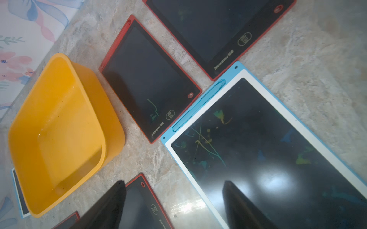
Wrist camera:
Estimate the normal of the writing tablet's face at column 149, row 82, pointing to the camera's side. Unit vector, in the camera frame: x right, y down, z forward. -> (-0.32, 0.03, -0.95)
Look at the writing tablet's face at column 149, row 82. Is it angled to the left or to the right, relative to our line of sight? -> left
